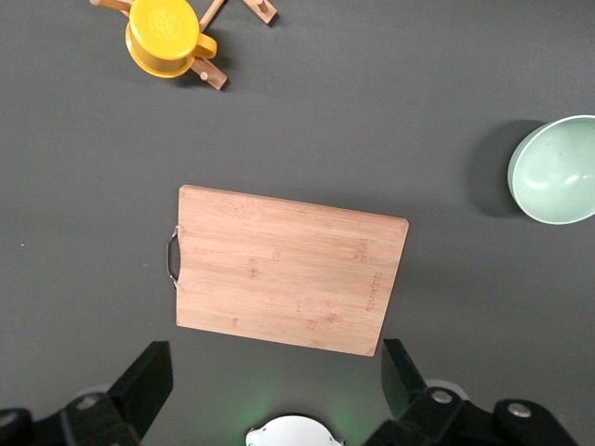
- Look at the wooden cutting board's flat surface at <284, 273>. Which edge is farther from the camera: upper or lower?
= The lower edge
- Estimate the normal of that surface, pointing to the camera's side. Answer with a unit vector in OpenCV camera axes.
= [-0.07, 0.34, -0.94]
